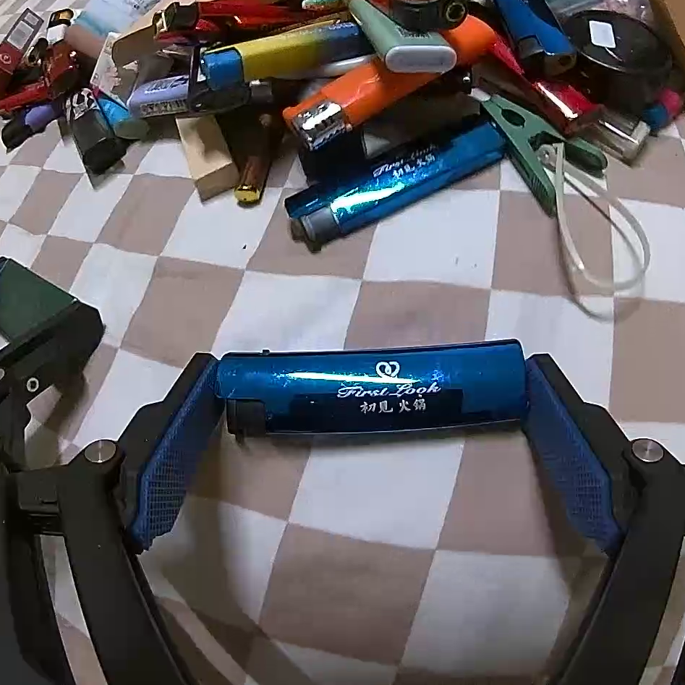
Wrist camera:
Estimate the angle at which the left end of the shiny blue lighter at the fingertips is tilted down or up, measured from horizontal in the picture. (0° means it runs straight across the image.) 1° down
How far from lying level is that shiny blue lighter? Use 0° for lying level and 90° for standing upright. 7°
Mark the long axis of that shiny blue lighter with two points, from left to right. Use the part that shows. <216, 390> and <526, 382>
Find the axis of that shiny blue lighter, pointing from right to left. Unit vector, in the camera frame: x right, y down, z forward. [-1.00, 0.02, 0.05]
